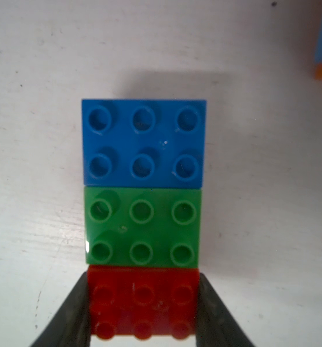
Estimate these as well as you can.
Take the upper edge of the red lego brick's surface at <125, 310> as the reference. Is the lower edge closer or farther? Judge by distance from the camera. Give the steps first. Normal (right, down, forward): x=0.05, y=0.17, z=-0.98
Result: farther
